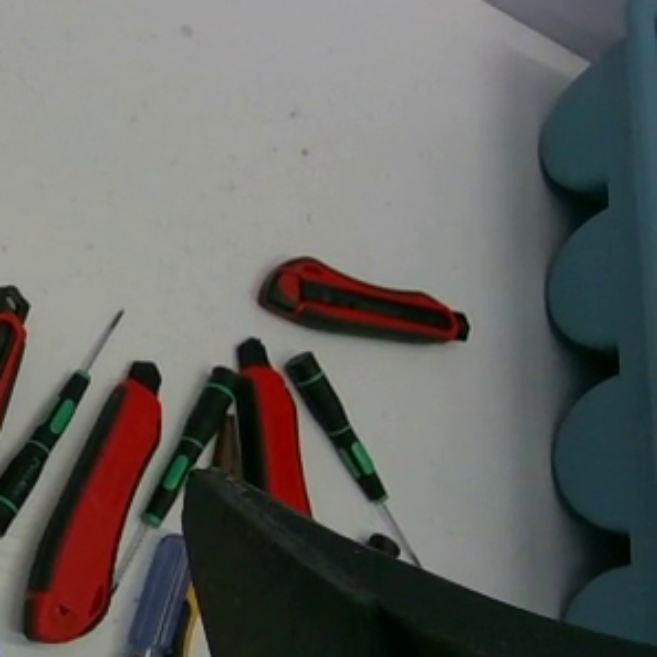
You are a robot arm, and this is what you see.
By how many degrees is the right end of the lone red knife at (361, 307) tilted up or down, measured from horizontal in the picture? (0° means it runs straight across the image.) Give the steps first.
Ends: right (469, 333); left (261, 284)
Result: down by 13°
